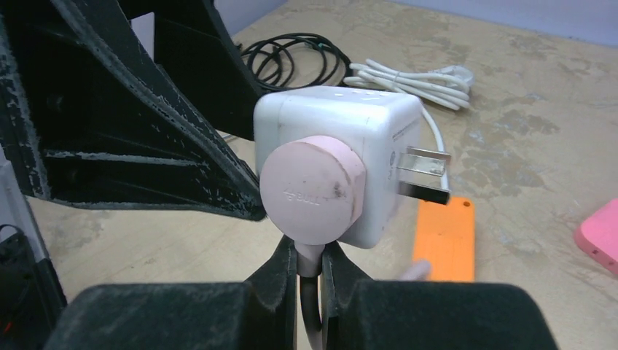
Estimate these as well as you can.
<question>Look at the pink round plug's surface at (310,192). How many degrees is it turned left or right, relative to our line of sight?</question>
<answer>left by 23 degrees</answer>
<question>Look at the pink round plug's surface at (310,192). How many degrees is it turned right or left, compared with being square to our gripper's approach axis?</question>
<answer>left by 24 degrees</answer>
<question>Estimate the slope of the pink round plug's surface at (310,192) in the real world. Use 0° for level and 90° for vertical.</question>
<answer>52 degrees</answer>
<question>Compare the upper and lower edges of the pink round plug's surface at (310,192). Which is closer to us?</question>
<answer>the upper edge</answer>
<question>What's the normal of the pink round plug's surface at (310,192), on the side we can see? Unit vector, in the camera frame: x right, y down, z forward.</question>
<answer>(-0.37, 0.25, -0.89)</answer>
